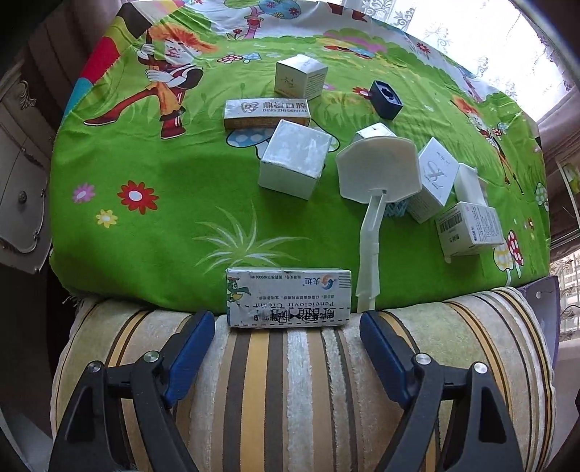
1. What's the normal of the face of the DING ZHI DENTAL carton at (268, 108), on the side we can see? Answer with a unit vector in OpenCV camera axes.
(0.13, -0.30, -0.95)
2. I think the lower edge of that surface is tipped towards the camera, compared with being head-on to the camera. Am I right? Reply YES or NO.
YES
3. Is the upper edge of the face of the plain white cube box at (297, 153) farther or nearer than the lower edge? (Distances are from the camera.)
farther
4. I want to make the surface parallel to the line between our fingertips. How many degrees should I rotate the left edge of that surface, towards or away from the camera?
turn it away from the camera by 6°
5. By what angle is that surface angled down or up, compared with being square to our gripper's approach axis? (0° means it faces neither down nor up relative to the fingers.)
up by 27°
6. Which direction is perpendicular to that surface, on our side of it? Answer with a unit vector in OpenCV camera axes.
(0.14, -0.27, -0.95)
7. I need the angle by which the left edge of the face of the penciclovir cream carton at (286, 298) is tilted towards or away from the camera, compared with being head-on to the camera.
towards the camera by 6°
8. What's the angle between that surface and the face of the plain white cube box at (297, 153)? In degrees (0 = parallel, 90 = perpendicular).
9°
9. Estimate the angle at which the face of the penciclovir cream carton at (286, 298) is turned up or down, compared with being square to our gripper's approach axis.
up by 18°
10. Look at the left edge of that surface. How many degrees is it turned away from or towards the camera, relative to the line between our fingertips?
towards the camera by 5°
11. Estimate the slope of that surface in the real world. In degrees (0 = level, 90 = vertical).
13°
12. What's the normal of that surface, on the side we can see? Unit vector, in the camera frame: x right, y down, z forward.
(0.12, -0.12, -0.99)
